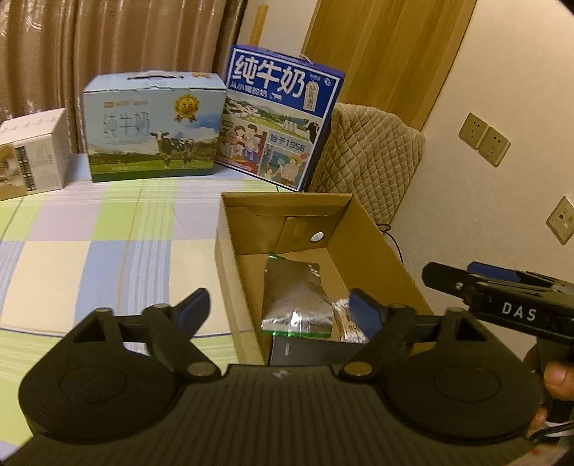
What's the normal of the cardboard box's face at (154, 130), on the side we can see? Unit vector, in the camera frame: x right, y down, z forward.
x=0.37, y=0.72, z=-0.59
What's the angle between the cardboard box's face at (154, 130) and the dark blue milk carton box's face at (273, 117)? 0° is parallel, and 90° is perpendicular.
36°
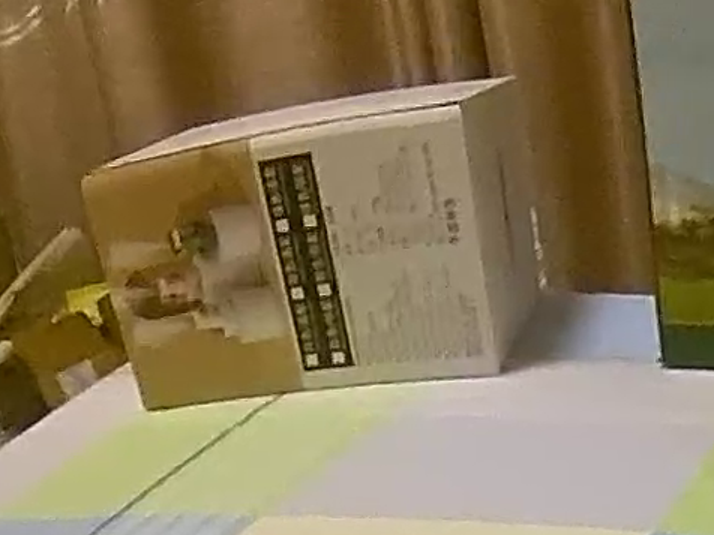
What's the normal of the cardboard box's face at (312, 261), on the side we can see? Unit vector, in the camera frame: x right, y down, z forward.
x=-0.28, y=0.25, z=-0.93
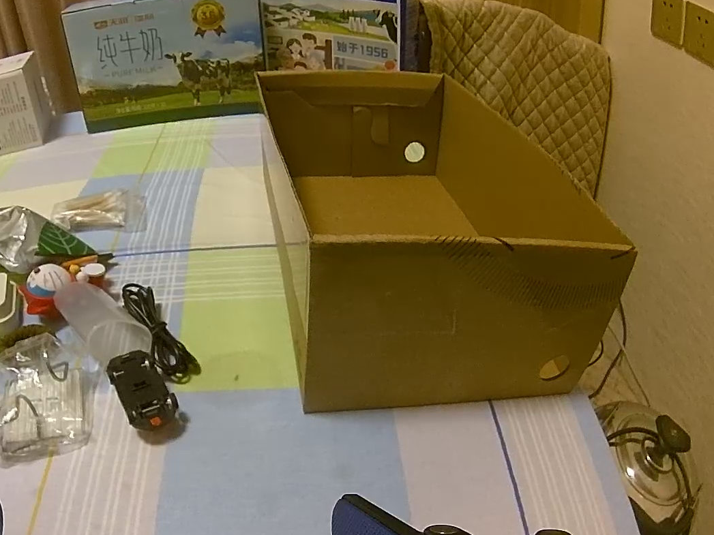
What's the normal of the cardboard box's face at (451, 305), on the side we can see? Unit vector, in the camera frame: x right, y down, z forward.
x=0.20, y=0.57, z=-0.79
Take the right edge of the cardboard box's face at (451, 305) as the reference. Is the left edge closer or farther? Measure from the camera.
Closer
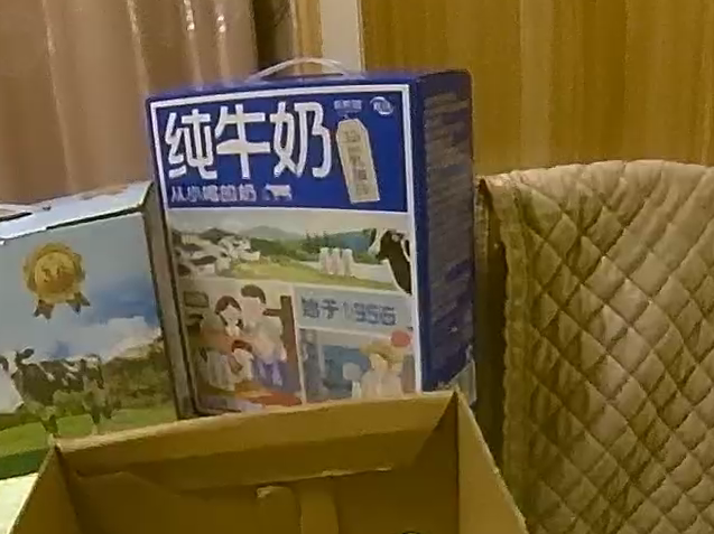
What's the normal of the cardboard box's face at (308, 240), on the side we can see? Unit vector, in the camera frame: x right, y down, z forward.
x=-0.46, y=0.26, z=-0.85
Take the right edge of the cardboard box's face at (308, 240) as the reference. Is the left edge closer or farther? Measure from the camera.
Farther
